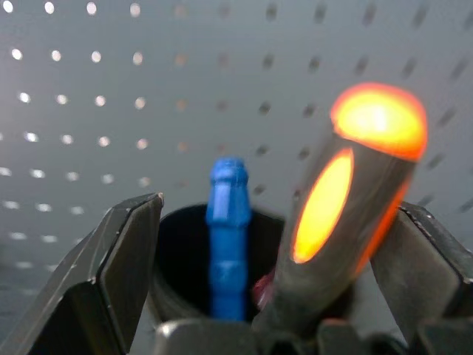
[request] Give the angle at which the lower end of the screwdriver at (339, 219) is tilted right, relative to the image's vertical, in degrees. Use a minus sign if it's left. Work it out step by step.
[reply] Ends: lower (273, 343); upper (406, 90)
Result: -28
